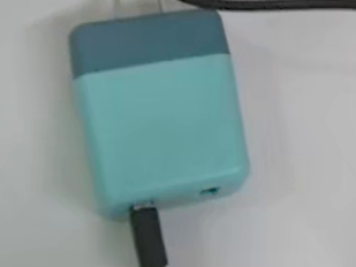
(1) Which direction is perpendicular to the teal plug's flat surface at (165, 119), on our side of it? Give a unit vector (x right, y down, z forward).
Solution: (0.05, -0.27, -0.96)
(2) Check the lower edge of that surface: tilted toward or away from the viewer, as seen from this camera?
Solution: Toward the viewer
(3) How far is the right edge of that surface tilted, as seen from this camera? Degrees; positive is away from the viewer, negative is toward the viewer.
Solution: 2
